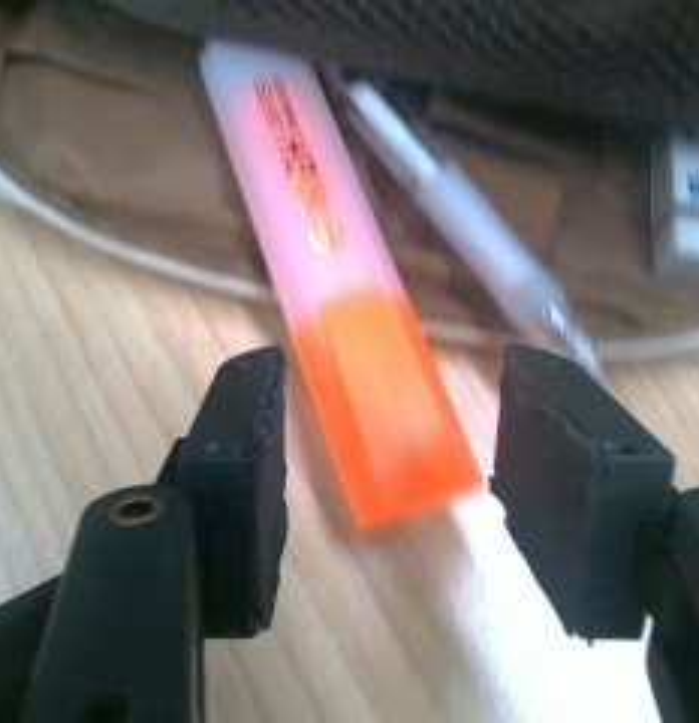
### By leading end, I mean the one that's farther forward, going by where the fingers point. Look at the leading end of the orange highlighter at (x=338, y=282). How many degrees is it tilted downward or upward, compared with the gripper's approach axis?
up by 52°

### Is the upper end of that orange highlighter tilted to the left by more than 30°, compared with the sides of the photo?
no

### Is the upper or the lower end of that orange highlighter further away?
upper

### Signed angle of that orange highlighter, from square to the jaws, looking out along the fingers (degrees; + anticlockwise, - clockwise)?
23

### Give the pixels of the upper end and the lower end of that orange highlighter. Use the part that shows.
(x=246, y=31) and (x=423, y=514)

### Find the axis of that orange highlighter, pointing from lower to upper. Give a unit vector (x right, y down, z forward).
[-0.32, -0.90, 0.31]

